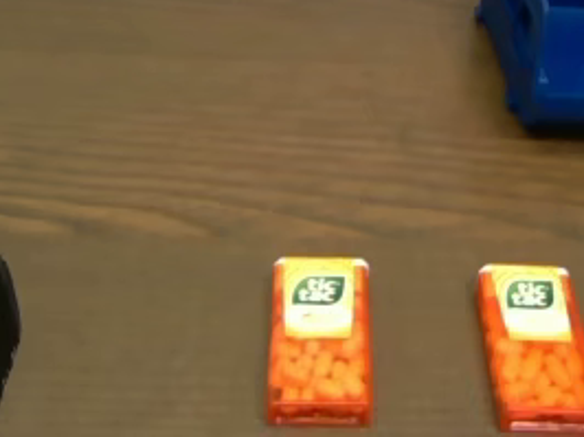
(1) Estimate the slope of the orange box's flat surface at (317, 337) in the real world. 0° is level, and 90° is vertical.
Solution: 2 degrees.
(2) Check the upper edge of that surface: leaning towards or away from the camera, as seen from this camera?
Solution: Away.
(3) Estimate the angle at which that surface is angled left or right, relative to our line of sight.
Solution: 2 degrees right.
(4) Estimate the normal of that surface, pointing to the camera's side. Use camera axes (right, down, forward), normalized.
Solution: [0.01, -0.66, -0.75]
